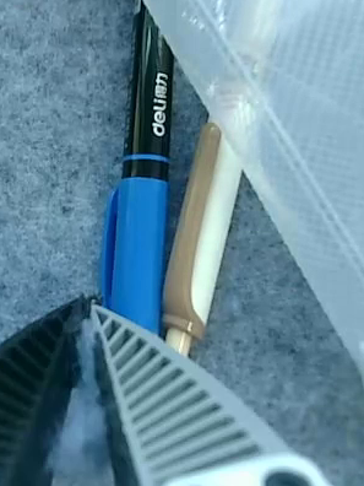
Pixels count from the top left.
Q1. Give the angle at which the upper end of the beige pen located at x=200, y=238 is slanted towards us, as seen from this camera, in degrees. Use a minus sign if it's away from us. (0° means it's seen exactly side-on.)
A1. -5

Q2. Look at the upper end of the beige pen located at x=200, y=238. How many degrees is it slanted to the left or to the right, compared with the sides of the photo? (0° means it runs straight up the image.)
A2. right by 11 degrees

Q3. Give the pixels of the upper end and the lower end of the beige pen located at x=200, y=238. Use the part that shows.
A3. x=223, y=123 and x=179, y=353

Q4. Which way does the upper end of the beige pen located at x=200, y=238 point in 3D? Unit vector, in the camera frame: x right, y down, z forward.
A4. (0.19, -0.98, 0.07)

